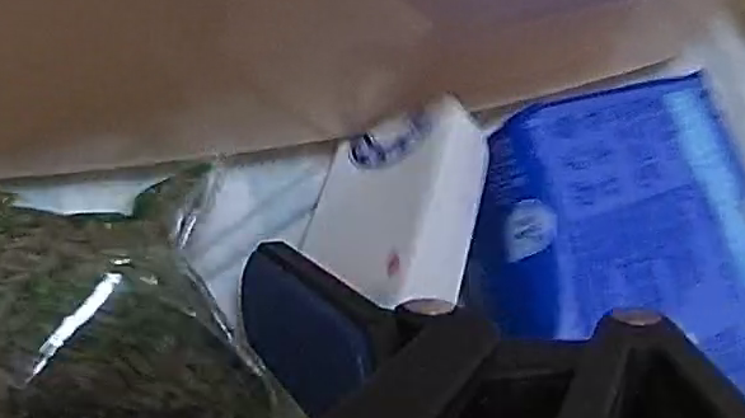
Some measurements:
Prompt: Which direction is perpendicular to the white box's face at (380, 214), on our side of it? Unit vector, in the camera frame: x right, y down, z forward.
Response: x=-0.59, y=-0.54, z=-0.61

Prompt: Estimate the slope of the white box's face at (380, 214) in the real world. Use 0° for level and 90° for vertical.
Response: 64°

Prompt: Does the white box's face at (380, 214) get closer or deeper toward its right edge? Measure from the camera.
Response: Closer

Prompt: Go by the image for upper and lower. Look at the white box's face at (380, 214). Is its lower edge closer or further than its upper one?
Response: Closer

